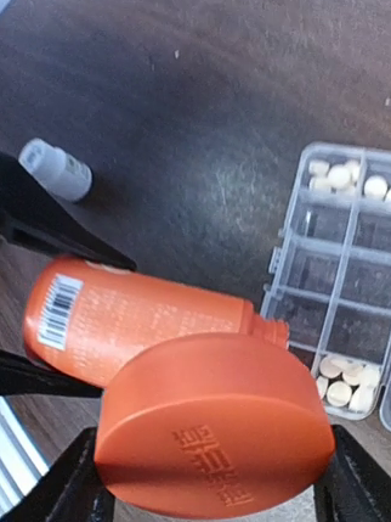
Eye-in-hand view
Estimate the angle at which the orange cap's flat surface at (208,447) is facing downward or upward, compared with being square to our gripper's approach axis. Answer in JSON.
{"direction": "up", "degrees": 8}
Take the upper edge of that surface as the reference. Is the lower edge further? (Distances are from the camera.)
Yes.
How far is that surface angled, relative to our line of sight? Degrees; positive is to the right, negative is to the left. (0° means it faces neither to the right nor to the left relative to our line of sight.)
5
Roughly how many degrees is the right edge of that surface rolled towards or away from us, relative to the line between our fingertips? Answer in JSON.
{"direction": "away", "degrees": 3}
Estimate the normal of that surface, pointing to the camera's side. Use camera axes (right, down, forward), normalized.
(0.03, 0.35, -0.94)
